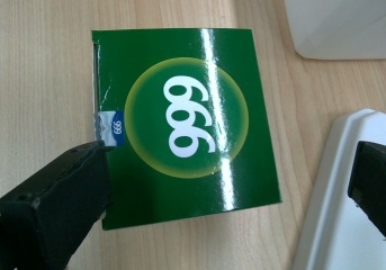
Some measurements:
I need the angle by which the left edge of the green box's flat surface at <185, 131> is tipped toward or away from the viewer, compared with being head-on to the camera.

toward the viewer by 4°

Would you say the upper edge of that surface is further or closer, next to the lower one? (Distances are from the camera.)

further

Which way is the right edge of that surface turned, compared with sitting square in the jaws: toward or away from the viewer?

away from the viewer

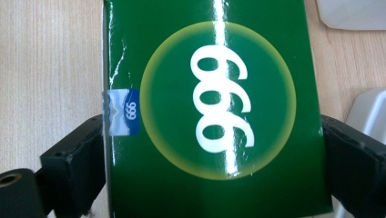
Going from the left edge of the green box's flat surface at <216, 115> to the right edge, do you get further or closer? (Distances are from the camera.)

further

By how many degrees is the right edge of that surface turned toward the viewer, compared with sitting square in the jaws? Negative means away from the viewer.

-5

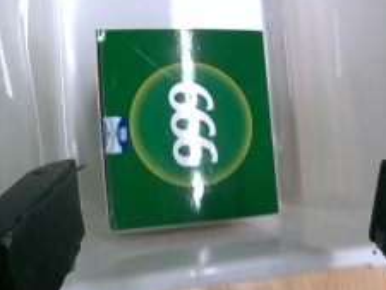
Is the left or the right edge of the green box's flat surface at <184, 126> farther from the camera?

the right edge

